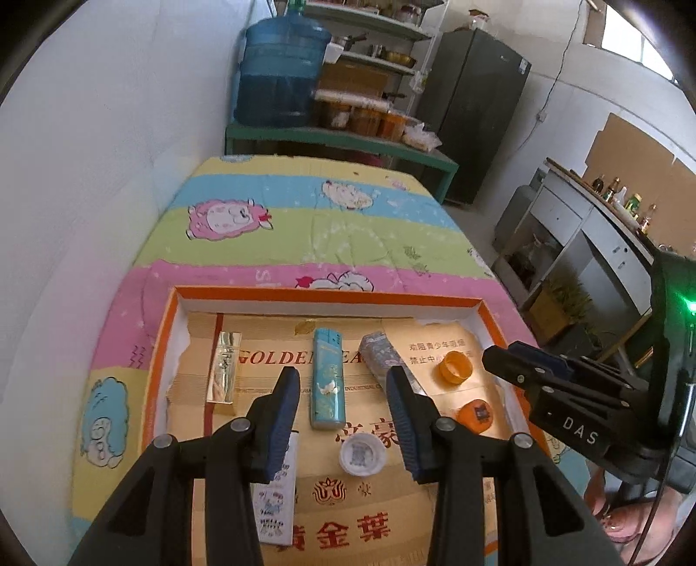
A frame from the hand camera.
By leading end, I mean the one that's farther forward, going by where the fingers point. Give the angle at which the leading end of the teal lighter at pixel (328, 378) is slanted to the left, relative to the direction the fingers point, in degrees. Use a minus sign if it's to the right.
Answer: 2
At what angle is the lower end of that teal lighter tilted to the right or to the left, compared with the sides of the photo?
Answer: 0 degrees
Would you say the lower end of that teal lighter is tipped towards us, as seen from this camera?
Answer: yep
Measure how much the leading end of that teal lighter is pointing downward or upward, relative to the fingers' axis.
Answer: upward by 29 degrees
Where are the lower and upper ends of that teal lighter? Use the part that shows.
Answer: (328, 429) and (328, 328)
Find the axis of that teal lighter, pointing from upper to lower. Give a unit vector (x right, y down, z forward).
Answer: [0.04, 0.64, -0.77]
